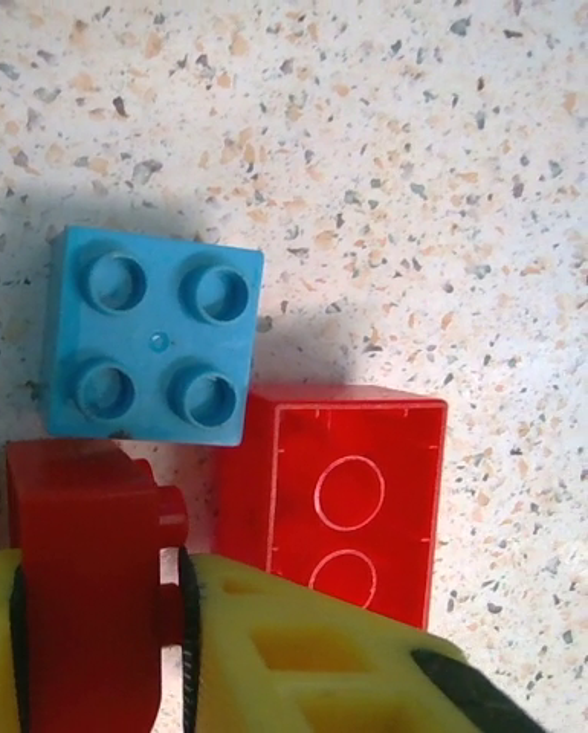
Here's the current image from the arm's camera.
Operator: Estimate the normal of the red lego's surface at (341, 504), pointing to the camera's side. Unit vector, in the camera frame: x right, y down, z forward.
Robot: [0.39, 0.15, -0.91]
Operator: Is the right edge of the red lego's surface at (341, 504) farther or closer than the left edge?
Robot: farther
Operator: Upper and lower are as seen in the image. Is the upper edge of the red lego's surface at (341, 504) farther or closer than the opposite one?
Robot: closer
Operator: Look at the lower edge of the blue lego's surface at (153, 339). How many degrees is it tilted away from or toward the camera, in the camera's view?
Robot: away by 2°
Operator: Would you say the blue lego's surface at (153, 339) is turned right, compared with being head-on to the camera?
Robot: yes
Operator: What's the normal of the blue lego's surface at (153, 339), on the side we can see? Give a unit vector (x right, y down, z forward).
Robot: [0.45, 0.08, -0.89]
